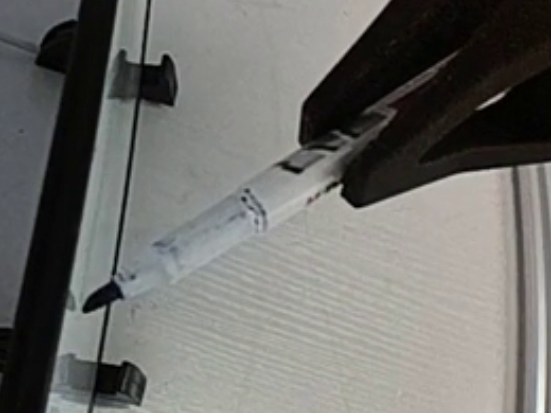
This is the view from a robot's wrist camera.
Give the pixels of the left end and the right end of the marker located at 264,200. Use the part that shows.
86,314 and 437,76
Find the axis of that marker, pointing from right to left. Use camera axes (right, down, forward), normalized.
x=-0.78, y=0.52, z=-0.34
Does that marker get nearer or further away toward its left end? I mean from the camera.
Nearer
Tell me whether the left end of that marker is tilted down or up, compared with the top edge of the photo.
Down
